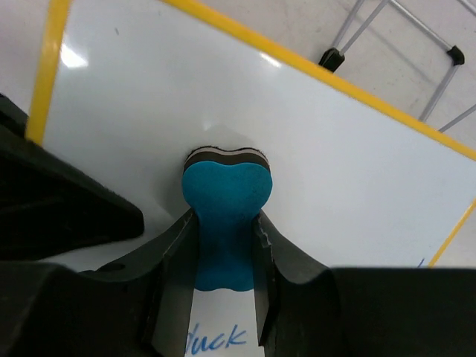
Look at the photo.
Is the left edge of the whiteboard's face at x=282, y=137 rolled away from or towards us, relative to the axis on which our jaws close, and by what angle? 18 degrees towards
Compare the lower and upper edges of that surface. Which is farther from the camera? lower
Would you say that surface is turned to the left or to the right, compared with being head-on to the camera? right
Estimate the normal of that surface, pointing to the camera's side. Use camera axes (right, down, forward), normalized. (0.31, 0.37, -0.88)
